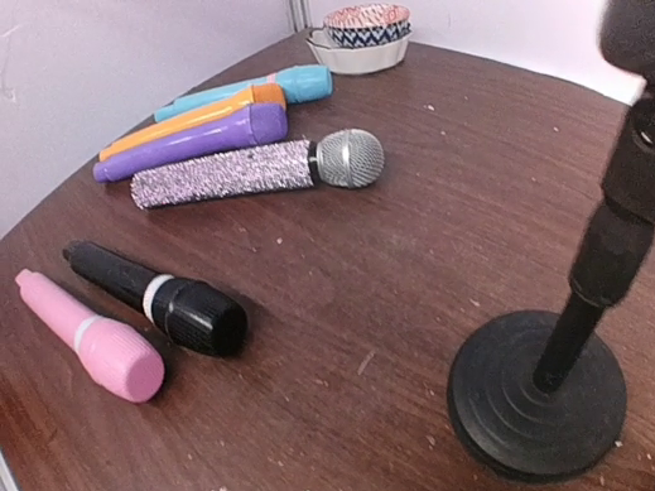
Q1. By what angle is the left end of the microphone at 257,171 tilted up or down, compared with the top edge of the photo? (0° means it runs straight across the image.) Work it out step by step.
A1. Ends: left 131,194; right 384,156
Result: down by 8°

